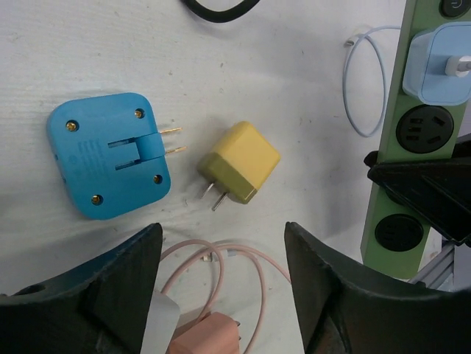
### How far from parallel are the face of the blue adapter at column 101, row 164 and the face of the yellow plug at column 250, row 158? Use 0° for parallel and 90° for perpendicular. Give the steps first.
Normal (right, down, forward): x=0.64, y=0.06, z=-0.77
Other normal: x=0.55, y=-0.02, z=-0.84
Result: 8 degrees

